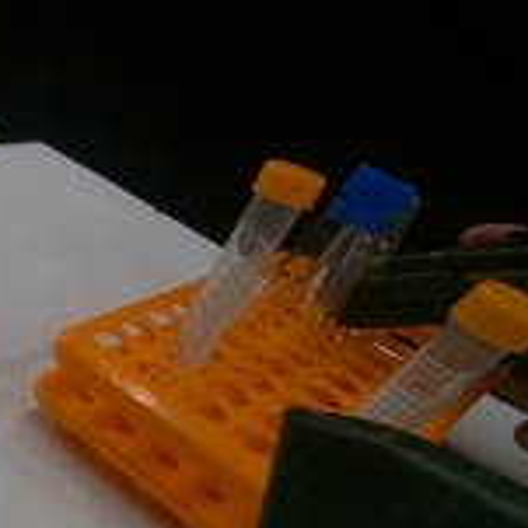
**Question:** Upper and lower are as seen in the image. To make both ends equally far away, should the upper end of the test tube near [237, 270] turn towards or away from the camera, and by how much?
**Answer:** Turn it 14 degrees away from the camera

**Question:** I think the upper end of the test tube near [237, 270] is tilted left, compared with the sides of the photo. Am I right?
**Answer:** No

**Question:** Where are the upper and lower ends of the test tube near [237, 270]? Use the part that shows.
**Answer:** [298, 166] and [181, 363]

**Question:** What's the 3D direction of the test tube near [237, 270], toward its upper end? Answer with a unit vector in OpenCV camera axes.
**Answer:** (0.44, -0.87, -0.22)

